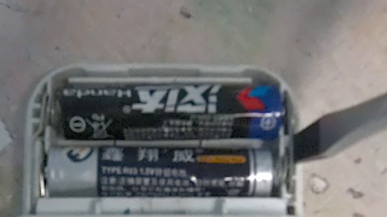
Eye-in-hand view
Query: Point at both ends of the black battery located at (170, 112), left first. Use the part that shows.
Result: (56, 114) and (285, 111)
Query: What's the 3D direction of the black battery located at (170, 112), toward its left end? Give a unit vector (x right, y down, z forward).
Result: [-1.00, 0.00, -0.07]
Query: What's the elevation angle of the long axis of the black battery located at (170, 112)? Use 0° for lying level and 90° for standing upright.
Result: 2°
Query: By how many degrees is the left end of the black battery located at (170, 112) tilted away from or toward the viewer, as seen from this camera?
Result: Toward by 1°
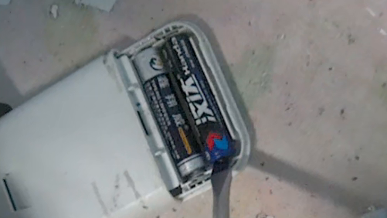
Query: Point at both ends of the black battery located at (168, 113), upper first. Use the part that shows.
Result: (142, 51) and (193, 173)
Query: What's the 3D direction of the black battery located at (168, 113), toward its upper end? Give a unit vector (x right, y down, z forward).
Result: [-0.40, -0.86, 0.31]
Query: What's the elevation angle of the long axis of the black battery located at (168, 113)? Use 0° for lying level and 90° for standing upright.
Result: 4°
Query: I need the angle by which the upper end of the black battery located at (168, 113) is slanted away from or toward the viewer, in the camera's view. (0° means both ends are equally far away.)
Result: Away by 19°
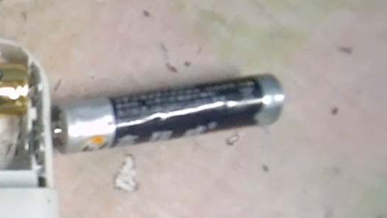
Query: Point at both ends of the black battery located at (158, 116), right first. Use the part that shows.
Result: (284, 96) and (54, 132)
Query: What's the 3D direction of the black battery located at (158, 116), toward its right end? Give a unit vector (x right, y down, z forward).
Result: [0.87, -0.11, 0.47]
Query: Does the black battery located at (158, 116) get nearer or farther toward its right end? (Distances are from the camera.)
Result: Farther
